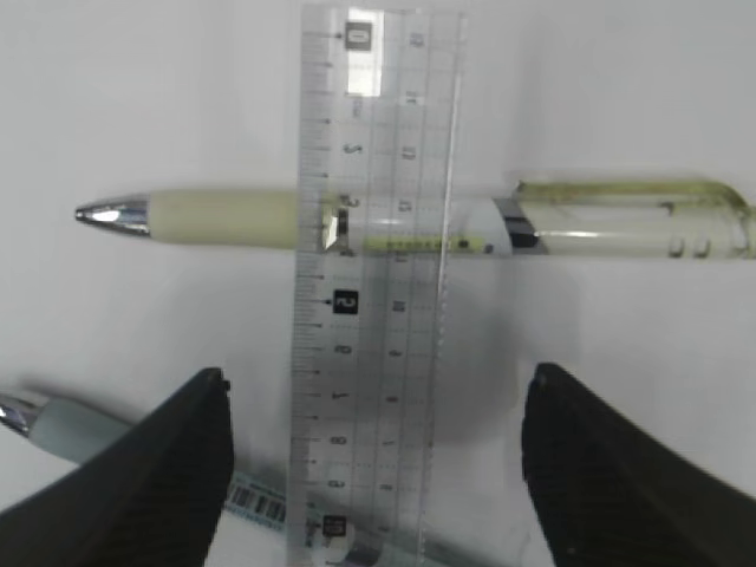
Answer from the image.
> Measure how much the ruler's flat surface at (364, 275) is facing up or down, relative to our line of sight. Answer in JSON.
{"direction": "down", "degrees": 12}
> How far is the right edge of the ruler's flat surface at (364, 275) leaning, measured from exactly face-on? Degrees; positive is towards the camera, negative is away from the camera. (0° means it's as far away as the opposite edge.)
0
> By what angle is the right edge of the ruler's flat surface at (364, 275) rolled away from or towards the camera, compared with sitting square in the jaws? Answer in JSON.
{"direction": "none", "degrees": 0}
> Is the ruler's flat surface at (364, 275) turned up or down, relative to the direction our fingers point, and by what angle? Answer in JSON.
{"direction": "up", "degrees": 14}
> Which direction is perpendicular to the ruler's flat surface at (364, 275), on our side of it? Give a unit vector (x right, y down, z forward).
[0.03, 0.22, -0.97]
